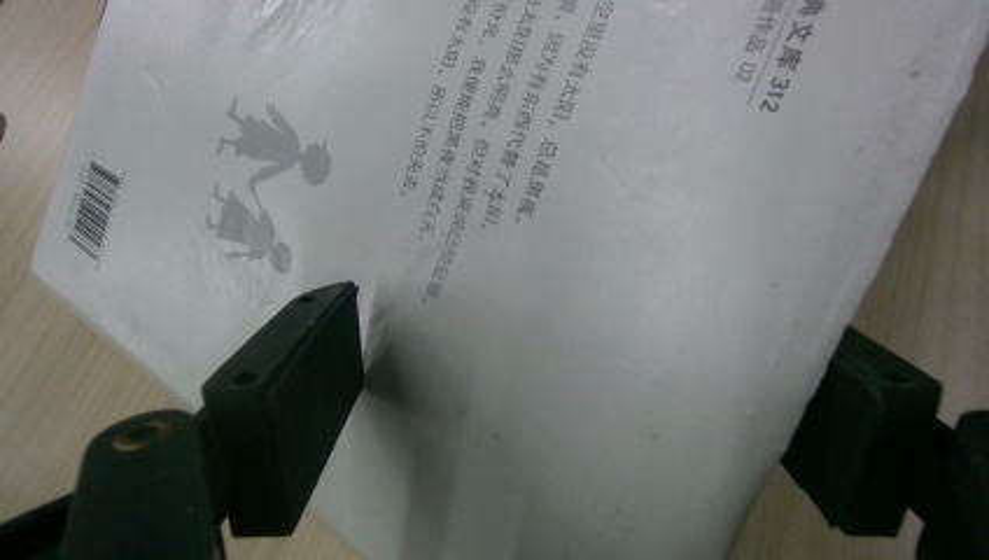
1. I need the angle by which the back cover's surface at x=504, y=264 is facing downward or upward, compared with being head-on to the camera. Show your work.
Normal (right, down, forward): [-0.48, -0.07, -0.87]
Result: up by 6 degrees
